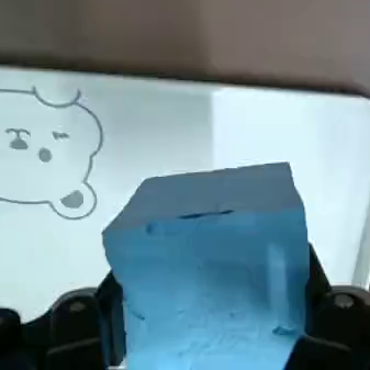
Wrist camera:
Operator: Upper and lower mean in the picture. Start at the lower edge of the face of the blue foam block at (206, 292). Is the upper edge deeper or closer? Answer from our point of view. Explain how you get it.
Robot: Normal (right, down, forward): x=-0.12, y=0.25, z=-0.96
Result: Closer
